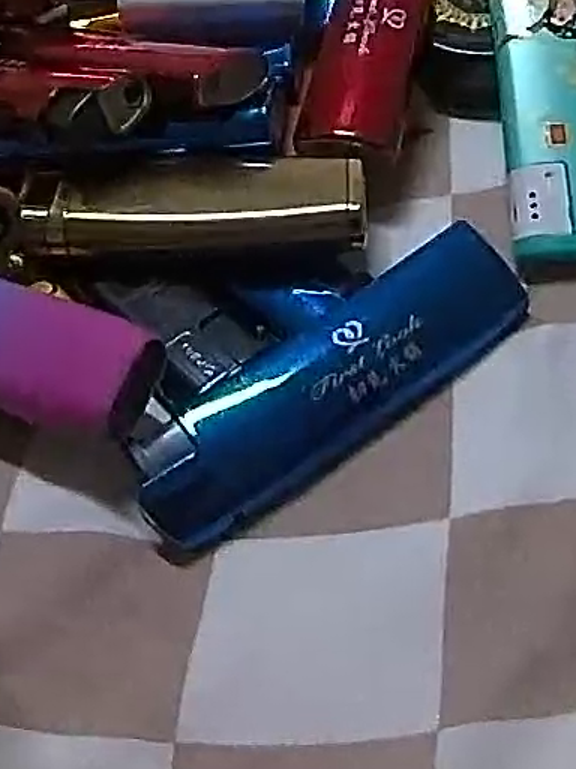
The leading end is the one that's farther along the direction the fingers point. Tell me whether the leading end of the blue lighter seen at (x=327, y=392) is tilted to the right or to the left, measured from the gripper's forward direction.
right
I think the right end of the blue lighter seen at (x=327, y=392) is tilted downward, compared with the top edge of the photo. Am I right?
nope
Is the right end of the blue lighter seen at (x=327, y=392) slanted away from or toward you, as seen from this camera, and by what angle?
17 degrees away
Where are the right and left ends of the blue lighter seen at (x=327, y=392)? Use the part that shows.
(x=505, y=259) and (x=143, y=514)
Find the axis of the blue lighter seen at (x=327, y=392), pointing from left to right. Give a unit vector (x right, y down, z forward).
x=0.80, y=-0.55, z=0.25
